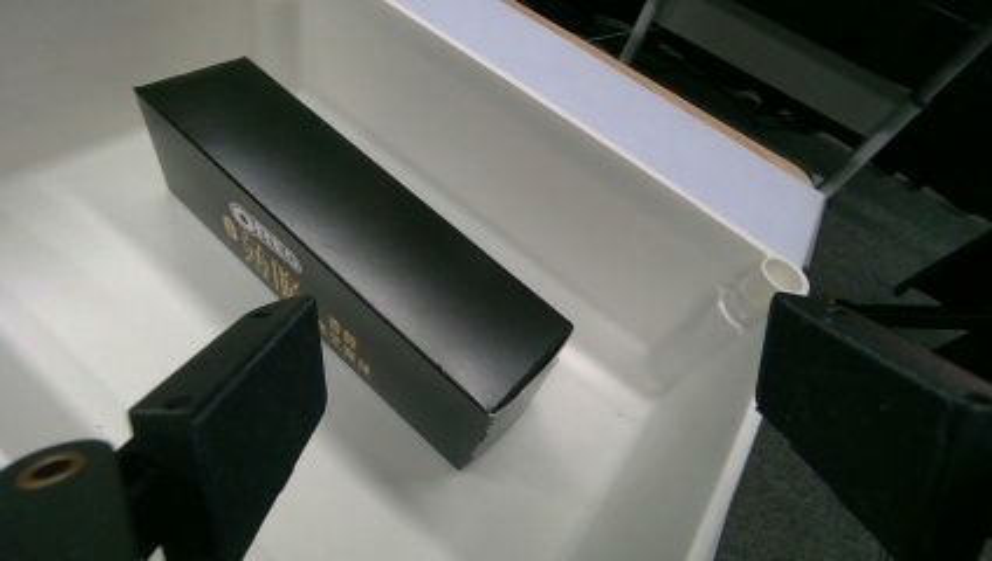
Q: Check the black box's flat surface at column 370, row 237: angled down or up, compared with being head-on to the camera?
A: Up.
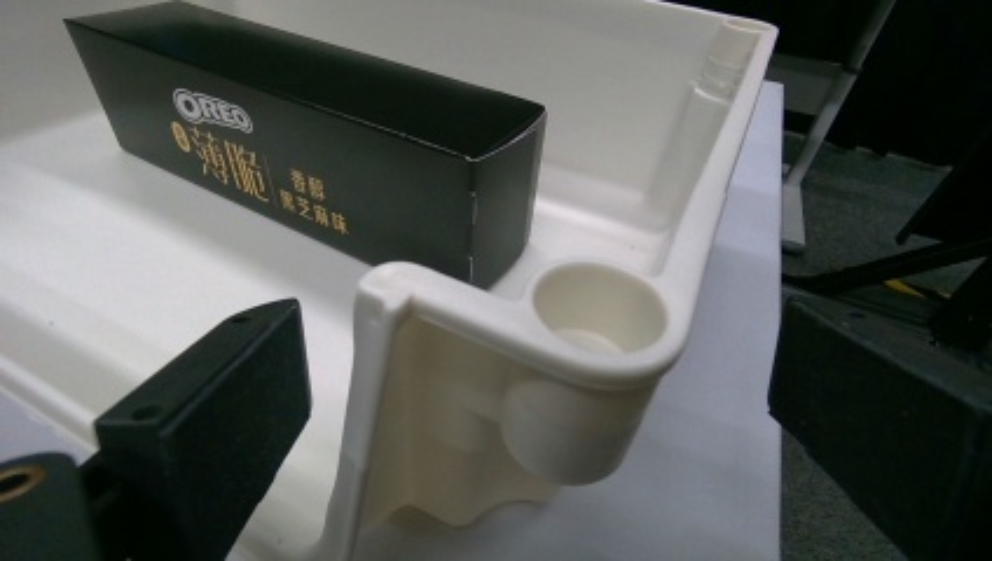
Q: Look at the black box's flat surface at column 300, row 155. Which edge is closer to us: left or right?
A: The right edge.
